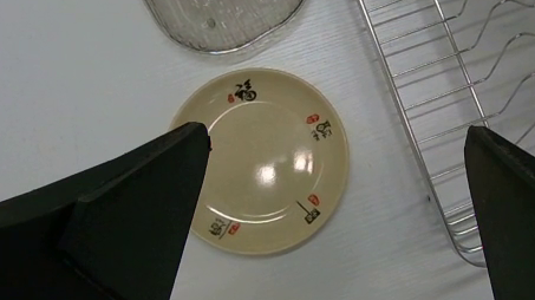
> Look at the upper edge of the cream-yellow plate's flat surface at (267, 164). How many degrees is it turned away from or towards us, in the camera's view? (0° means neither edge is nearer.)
0 degrees
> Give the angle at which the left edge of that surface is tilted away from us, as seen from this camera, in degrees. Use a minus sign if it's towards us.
7
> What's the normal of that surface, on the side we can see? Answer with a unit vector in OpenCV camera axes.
(-0.13, -0.03, -0.99)
